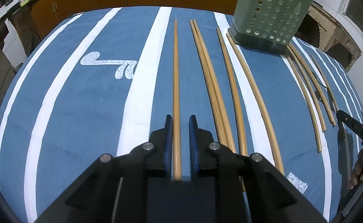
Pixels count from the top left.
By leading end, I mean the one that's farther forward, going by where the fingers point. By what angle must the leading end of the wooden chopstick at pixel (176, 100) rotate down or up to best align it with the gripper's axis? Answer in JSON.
{"turn": "down", "degrees": 36}
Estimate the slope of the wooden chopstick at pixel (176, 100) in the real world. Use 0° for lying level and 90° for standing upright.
1°
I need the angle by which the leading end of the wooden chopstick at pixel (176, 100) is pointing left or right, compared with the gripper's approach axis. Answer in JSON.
{"direction": "left", "degrees": 2}
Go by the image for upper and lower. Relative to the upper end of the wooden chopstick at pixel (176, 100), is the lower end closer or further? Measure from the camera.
Closer
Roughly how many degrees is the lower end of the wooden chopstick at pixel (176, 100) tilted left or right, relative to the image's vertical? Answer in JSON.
{"direction": "right", "degrees": 1}
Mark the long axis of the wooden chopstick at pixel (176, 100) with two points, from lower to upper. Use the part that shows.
(177, 180) and (175, 19)
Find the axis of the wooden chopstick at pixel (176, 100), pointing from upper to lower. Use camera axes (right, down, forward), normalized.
(0.03, 0.88, -0.48)
